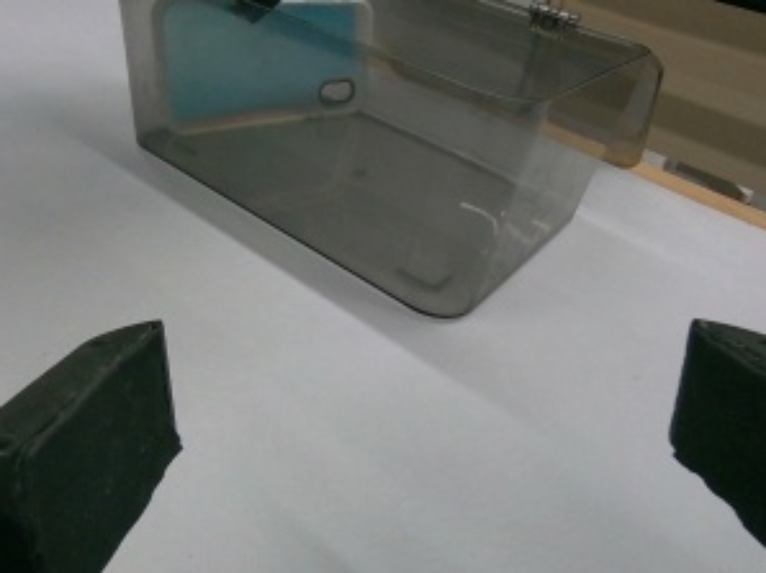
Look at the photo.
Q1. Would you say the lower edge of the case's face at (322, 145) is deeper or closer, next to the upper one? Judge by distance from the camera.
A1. Deeper

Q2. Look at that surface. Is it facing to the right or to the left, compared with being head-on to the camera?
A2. To the left

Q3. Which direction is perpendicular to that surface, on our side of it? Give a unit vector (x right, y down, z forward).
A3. x=-0.58, y=0.42, z=-0.70

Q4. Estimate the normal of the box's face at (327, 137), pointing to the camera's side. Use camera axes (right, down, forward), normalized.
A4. x=-0.58, y=0.42, z=-0.70

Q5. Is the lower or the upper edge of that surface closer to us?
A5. The upper edge

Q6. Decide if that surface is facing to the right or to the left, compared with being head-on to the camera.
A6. To the left

